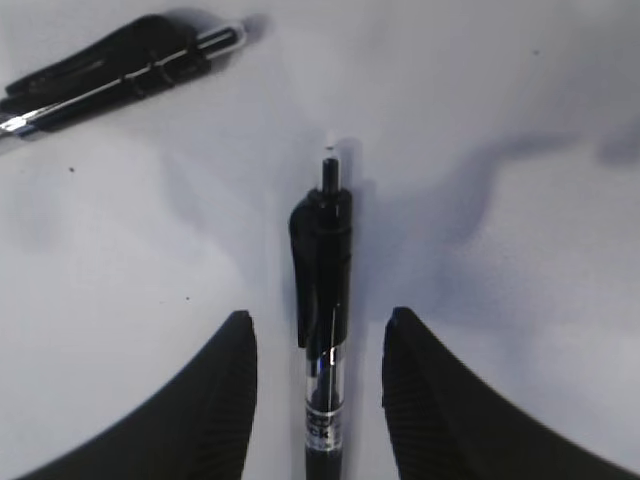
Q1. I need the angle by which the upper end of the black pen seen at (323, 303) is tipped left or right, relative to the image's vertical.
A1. 0 degrees

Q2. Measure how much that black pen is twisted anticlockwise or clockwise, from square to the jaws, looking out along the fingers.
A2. 0 degrees

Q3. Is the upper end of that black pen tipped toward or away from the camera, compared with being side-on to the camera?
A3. toward the camera

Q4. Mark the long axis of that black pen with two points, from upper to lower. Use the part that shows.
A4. (325, 147) and (322, 479)

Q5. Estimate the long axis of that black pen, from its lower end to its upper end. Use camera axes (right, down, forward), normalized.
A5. x=0.00, y=-0.92, z=-0.40

